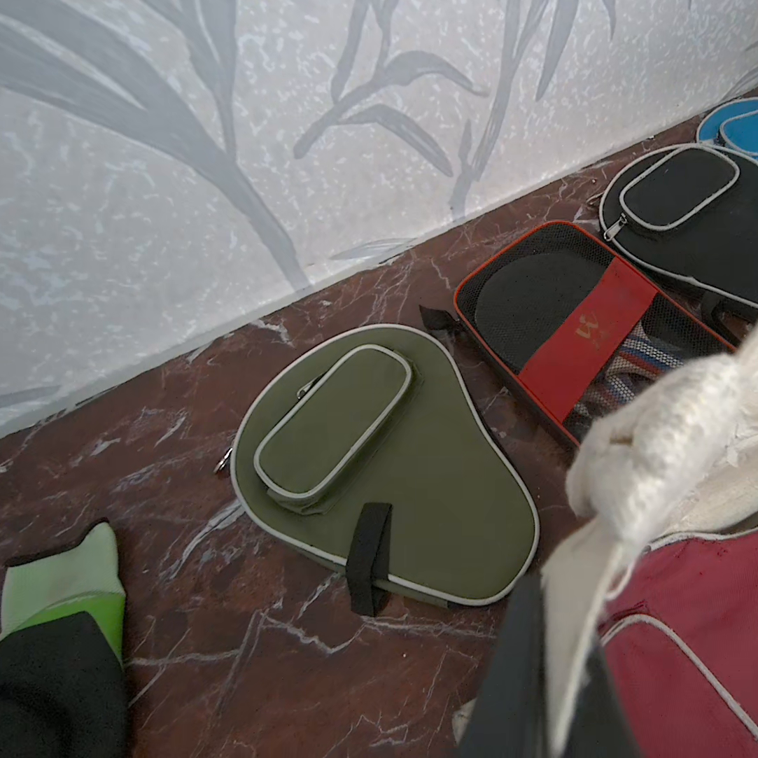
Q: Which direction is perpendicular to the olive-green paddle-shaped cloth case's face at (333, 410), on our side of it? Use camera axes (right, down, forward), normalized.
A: (-0.30, -0.52, -0.80)
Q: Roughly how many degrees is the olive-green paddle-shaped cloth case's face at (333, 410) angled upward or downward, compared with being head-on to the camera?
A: 31 degrees up
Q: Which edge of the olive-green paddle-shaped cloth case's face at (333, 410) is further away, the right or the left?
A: left
